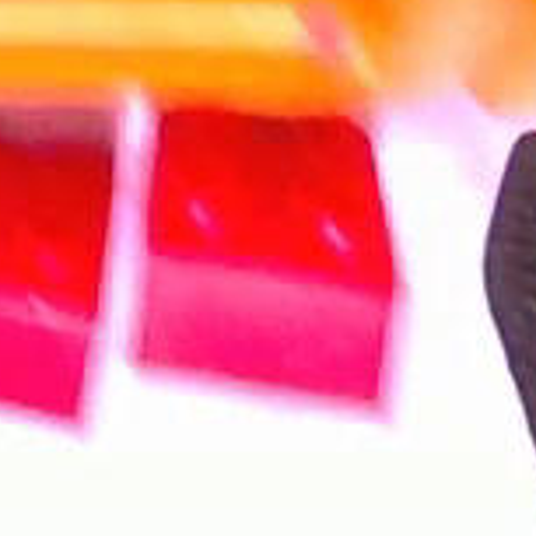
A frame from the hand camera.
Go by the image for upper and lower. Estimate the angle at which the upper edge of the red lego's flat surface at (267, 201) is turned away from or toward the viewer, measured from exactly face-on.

away by 42°

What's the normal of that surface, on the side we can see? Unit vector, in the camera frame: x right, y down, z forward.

(0.10, -0.63, -0.77)

